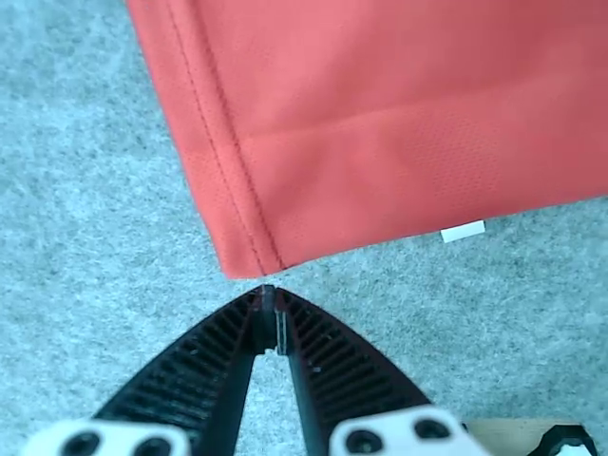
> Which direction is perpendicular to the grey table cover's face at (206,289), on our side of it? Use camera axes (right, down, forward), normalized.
x=0.04, y=0.42, z=-0.91
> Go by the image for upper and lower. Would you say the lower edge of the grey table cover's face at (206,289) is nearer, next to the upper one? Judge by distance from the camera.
No.
